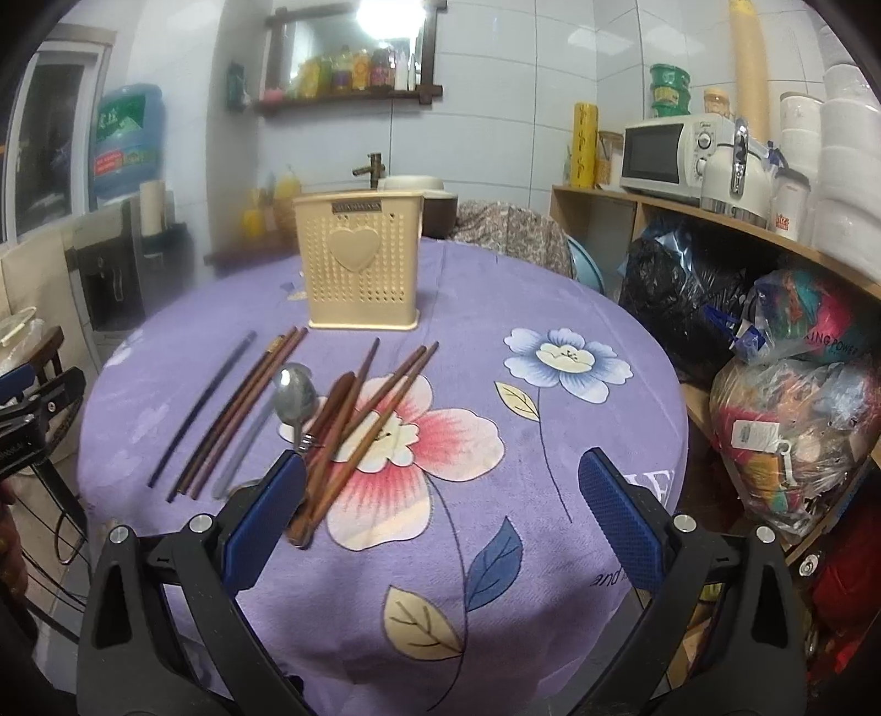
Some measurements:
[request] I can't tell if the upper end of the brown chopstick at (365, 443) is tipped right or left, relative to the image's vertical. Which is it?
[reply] Right
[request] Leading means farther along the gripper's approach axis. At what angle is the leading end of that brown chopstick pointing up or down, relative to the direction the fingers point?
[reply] Up by 14°
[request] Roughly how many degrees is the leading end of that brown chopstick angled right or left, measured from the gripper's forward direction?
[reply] Right by 18°
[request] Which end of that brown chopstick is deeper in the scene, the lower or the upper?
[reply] Upper
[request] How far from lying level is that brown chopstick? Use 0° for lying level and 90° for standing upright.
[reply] 0°
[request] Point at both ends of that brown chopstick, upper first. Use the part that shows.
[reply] (436, 342) and (296, 544)
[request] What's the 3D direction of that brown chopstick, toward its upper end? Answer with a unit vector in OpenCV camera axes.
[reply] (0.30, -0.47, 0.83)
